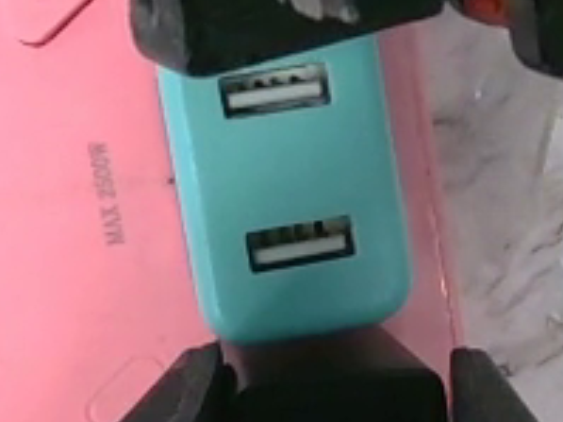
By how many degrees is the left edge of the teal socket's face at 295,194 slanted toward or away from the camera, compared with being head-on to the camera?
toward by 4°
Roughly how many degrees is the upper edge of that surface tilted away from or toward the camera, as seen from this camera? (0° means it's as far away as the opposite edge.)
0°
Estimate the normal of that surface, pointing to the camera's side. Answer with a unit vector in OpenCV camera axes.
(0.05, 0.02, -1.00)
